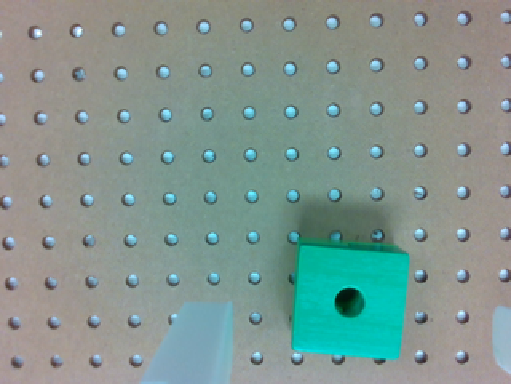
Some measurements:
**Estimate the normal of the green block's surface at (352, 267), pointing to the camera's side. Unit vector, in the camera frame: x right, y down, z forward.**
[-0.03, 0.10, -0.99]

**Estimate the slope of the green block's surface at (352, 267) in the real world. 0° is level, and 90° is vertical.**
1 deg.

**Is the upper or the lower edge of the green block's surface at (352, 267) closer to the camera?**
Upper.

